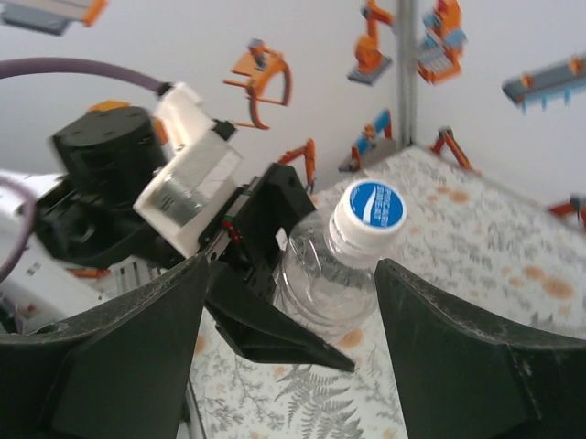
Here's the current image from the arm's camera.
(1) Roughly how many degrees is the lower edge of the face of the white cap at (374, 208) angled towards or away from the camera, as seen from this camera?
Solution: 27 deg towards the camera.
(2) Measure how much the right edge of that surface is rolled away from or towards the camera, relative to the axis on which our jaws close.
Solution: 6 deg away from the camera.
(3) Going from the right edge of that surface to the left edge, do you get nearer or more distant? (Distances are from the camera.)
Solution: Nearer.
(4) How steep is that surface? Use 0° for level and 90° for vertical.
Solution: 30 deg.
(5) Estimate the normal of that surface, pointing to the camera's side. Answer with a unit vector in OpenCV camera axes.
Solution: [0.09, -0.41, -0.91]
